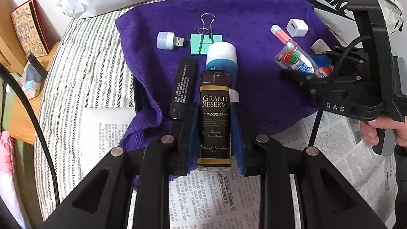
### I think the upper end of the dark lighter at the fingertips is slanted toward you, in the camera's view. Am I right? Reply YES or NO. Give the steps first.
Ends: upper (212, 68); lower (216, 170)
Axis, lower to upper (right, down, forward): [-0.01, -0.98, 0.22]
Result: NO

